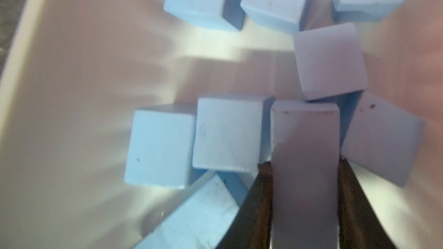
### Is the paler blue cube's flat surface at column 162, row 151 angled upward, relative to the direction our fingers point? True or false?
True

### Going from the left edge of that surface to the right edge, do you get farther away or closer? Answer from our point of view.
Closer

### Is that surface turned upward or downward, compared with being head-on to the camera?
Down

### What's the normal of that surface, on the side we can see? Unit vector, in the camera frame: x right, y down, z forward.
(-0.37, 0.19, -0.91)

